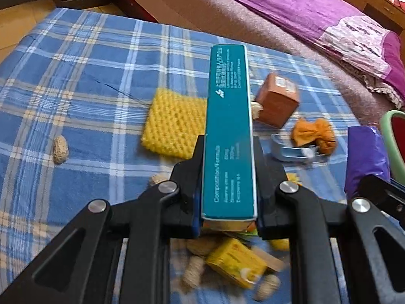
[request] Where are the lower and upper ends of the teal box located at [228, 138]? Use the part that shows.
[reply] [226, 230] and [230, 44]
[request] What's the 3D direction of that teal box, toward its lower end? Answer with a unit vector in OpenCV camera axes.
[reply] [-0.08, 0.91, -0.40]
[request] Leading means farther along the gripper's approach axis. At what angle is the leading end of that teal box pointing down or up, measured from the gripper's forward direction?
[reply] 34° up.
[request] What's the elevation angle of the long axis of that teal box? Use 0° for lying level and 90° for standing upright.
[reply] 11°.
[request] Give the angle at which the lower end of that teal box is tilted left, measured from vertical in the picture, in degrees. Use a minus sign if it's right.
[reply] 1
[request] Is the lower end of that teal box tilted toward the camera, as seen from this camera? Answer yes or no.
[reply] Yes.
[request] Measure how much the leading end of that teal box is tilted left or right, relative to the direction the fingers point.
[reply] 1° right.
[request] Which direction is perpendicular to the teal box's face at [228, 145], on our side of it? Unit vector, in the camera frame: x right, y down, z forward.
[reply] [-0.13, -0.41, -0.90]
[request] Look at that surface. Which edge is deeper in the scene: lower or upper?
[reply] Upper.
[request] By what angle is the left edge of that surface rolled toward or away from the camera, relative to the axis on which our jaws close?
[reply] 2° away.
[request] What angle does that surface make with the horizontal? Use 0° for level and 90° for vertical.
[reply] 24°.
